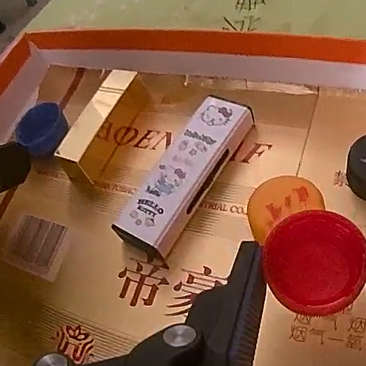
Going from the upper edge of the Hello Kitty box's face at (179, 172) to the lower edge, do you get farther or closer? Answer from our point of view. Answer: Closer.
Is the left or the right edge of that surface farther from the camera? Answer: The left edge.
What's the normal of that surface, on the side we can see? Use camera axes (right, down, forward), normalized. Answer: [-0.30, -0.55, -0.78]
